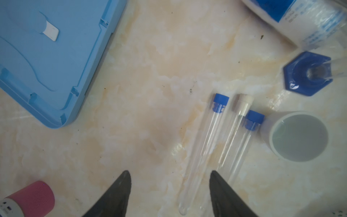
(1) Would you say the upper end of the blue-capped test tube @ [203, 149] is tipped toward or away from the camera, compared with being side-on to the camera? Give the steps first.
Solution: Ends: upper [222, 94]; lower [180, 213]
Axis, lower to upper (right, down, forward): (0.29, -0.94, -0.17)
Result: Toward the camera
